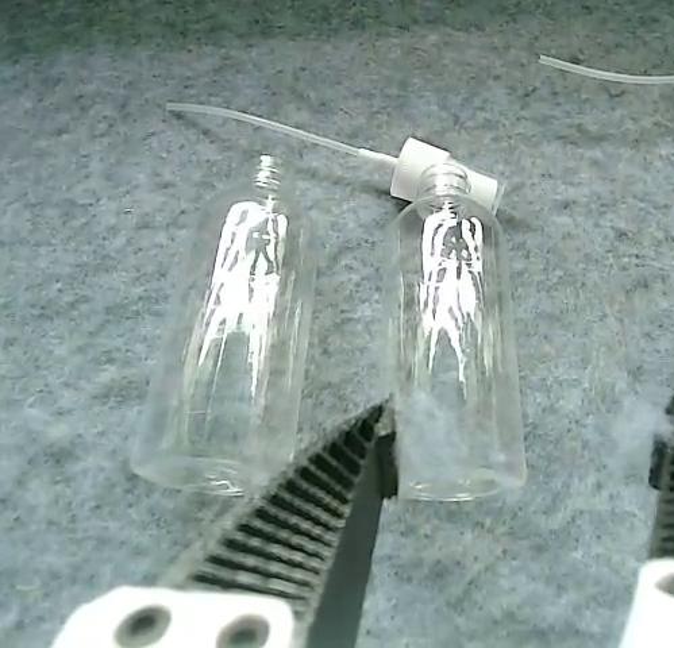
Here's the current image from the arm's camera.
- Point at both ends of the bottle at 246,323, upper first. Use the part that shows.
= 273,156 and 219,494
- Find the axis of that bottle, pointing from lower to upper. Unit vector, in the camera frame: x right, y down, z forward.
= [0.07, -0.89, 0.46]
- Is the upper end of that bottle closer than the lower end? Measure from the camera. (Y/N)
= N
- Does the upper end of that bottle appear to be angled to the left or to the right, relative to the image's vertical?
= right
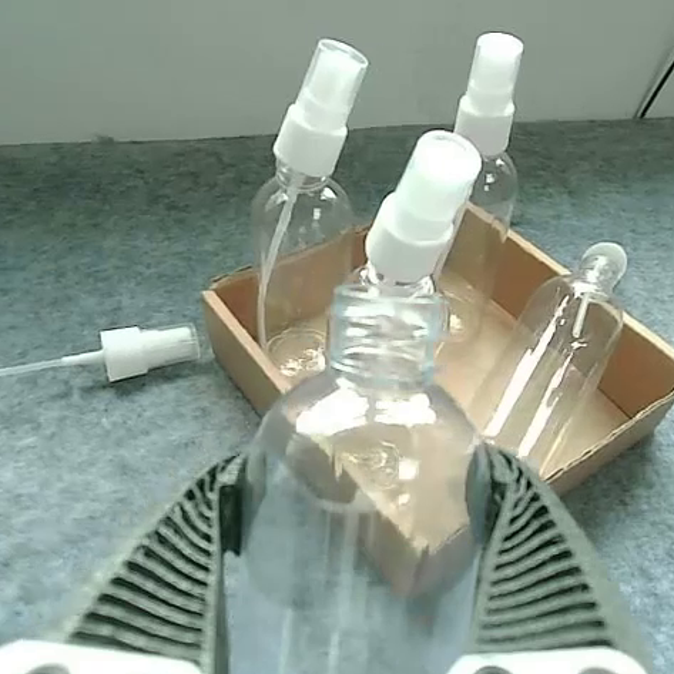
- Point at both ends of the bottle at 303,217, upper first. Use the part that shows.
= 329,39 and 279,377
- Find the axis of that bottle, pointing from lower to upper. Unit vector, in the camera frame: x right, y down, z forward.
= [0.16, -0.74, -0.65]
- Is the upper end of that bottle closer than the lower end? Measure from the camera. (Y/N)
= Y
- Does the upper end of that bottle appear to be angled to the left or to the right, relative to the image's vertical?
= right
